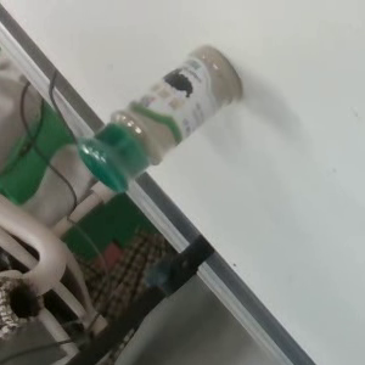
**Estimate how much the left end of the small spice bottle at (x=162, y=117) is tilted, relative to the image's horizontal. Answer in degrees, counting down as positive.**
38

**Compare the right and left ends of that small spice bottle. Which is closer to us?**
left

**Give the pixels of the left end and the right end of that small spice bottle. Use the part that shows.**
(x=92, y=172) and (x=230, y=64)

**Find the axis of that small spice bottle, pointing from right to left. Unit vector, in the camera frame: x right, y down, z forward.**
(-0.70, 0.62, -0.36)

